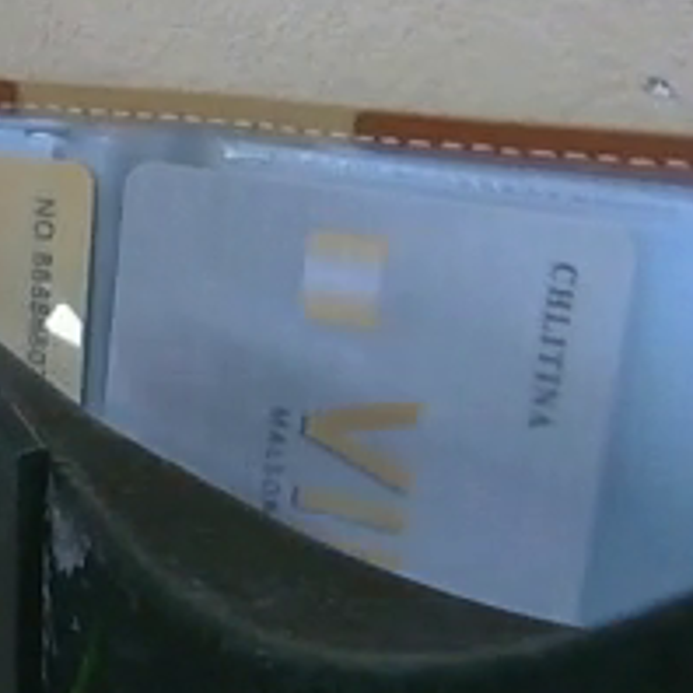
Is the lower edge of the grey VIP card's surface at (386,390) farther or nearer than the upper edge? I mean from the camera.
farther

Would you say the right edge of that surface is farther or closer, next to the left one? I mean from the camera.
closer

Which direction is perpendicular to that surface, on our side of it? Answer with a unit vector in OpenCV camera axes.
(-0.25, 0.15, -0.96)

